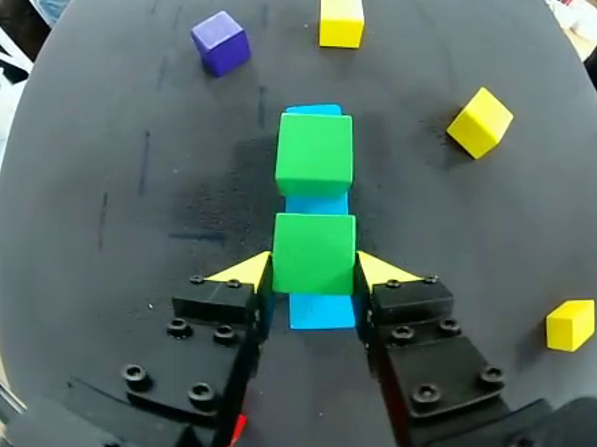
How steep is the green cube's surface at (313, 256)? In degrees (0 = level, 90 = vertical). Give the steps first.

Normal (right, down, forward): [-0.04, -0.08, -1.00]
Up: [-0.03, -0.12, -0.99]
Result: 2 degrees.

